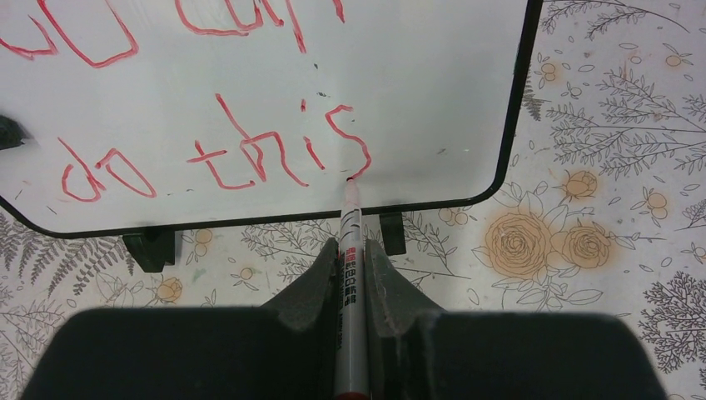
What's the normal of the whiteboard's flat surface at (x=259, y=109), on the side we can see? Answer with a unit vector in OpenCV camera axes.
x=-0.06, y=0.69, z=-0.72
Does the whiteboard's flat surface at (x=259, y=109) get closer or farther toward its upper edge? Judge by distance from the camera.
closer
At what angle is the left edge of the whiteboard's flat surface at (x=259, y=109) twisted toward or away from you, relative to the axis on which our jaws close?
away by 3°
